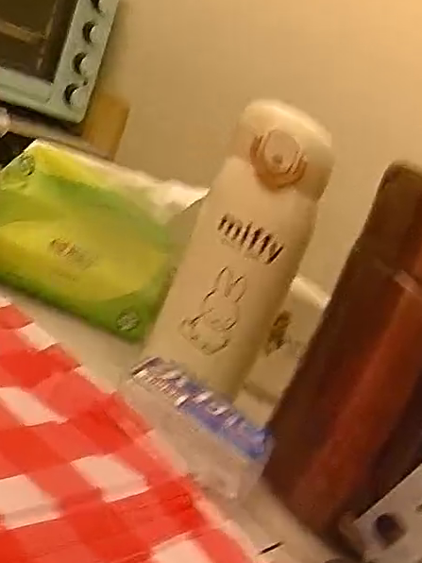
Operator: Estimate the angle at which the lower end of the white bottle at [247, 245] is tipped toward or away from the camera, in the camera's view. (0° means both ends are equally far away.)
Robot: away from the camera by 7°
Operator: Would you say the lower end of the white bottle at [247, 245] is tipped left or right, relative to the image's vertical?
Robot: left
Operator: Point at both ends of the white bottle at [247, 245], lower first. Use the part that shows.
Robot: [186, 377] and [297, 110]
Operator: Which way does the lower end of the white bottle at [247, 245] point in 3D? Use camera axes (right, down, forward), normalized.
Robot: (-0.44, 0.88, 0.19)
